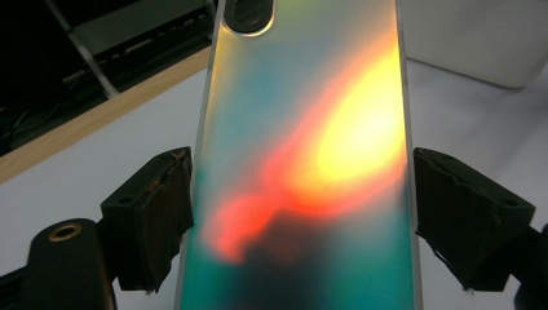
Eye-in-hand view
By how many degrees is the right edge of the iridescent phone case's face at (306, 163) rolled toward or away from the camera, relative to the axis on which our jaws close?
9 degrees toward the camera
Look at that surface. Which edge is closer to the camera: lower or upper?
the lower edge
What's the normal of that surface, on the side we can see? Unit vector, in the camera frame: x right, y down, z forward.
(-0.15, -0.21, -0.97)
